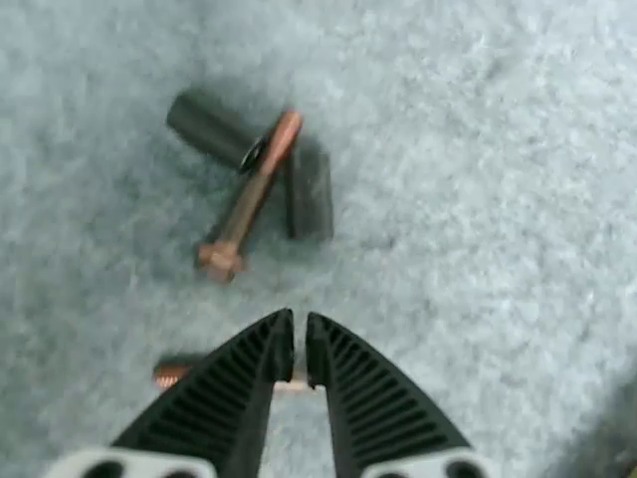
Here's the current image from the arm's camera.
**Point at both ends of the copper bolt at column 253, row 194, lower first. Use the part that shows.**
column 210, row 276 and column 296, row 112

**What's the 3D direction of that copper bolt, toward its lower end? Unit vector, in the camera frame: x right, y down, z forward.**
x=-0.41, y=0.87, z=-0.26

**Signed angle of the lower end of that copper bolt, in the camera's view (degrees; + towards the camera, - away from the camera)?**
17

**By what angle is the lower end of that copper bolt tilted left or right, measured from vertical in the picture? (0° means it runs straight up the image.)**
left by 28°

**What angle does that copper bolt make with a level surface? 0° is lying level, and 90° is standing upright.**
3°

